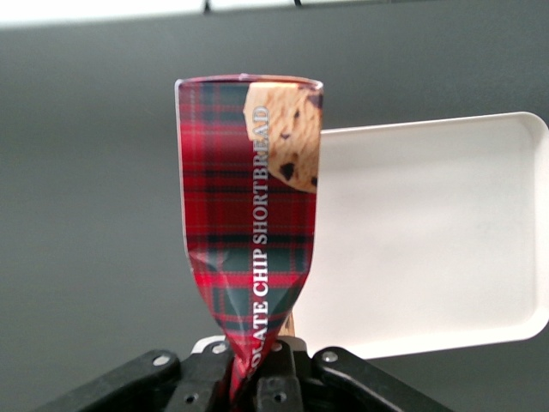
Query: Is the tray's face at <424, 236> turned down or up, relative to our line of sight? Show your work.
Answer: Normal (right, down, forward): (0.00, 0.08, -1.00)
Result: Down.
